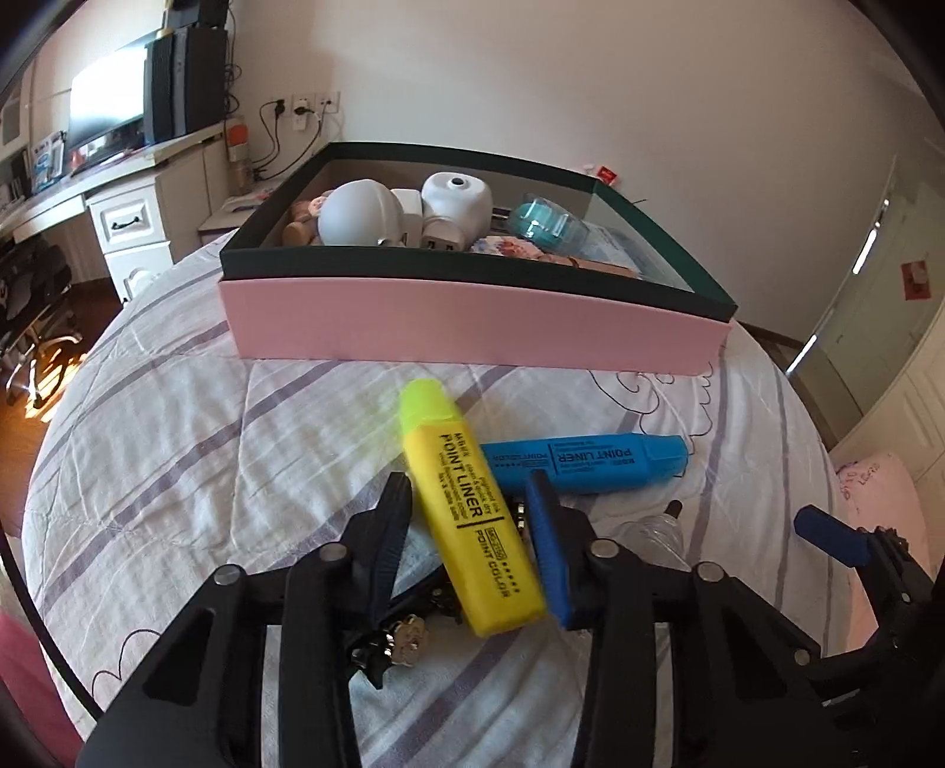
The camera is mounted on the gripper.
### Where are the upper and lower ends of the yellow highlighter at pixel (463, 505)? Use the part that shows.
(414, 380) and (515, 627)

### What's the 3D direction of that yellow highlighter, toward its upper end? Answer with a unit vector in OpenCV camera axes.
(-0.36, -0.68, 0.64)

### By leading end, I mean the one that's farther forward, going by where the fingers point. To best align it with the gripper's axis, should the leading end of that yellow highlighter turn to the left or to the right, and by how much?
turn it 23 deg right

